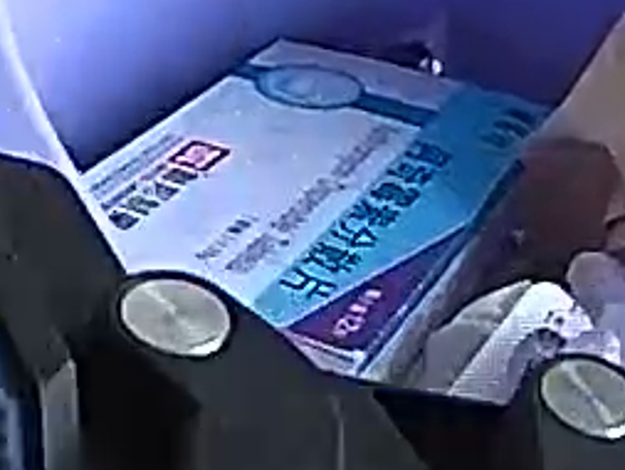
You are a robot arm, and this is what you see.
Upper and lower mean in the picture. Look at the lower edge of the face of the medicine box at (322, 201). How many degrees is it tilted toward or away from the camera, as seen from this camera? Toward the camera by 63 degrees.
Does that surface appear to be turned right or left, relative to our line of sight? Right.
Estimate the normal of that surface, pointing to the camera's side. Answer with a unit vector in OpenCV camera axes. x=0.18, y=-0.86, z=-0.47
